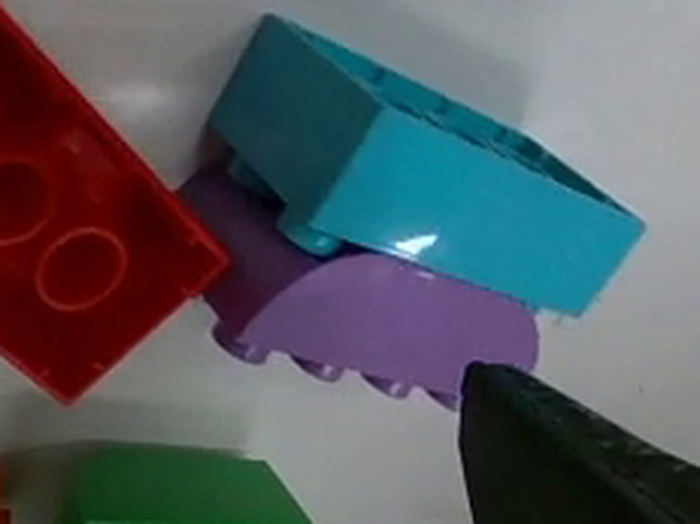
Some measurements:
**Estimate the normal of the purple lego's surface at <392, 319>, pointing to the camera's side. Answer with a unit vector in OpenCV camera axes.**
(0.52, 0.52, -0.67)

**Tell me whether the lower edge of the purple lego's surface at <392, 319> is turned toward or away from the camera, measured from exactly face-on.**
away

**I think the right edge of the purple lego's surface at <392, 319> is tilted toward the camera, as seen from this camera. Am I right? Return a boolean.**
false

